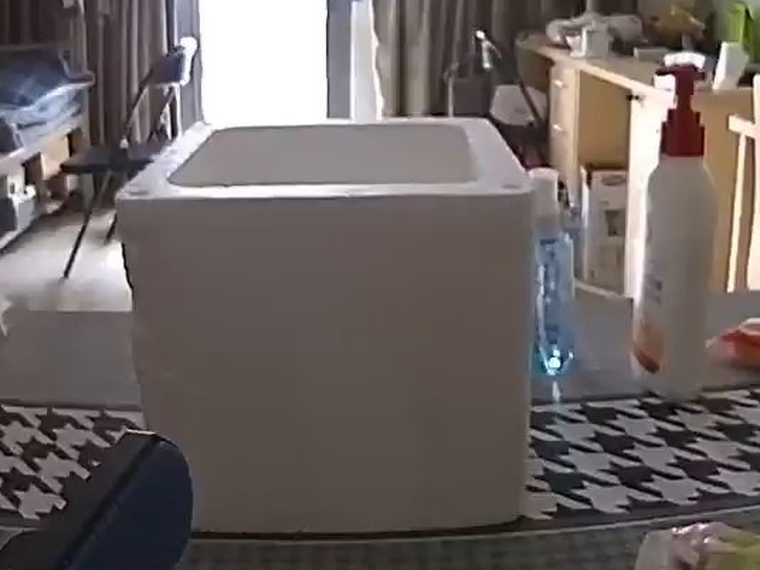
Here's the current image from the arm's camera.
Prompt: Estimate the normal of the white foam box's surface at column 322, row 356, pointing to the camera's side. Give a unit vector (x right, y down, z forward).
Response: (0.01, 0.36, -0.93)

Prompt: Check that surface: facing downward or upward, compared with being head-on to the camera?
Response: down

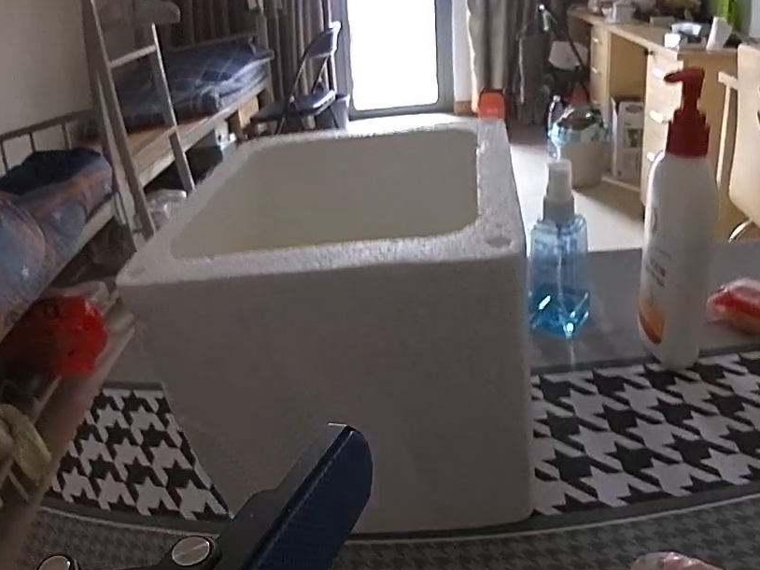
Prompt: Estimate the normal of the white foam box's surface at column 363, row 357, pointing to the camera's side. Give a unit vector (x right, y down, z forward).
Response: (-0.12, 0.53, -0.84)

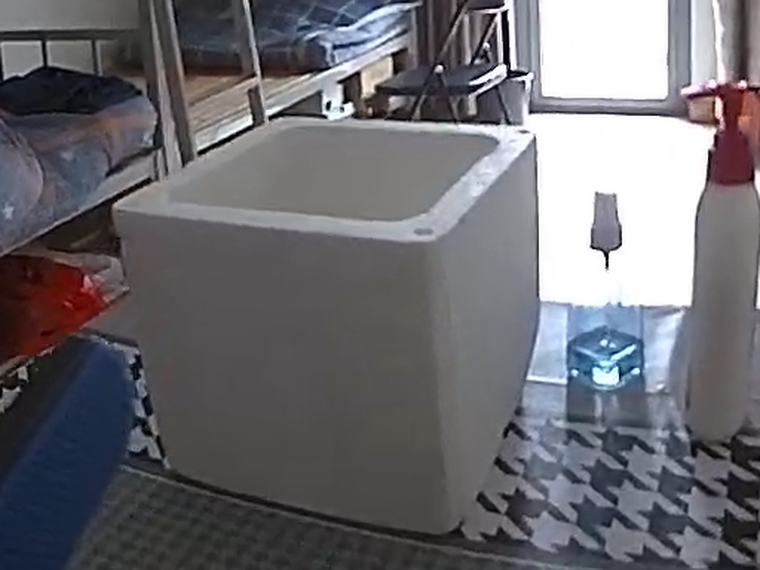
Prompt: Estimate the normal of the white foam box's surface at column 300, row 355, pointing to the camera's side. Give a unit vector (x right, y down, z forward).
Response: (-0.39, 0.42, -0.82)

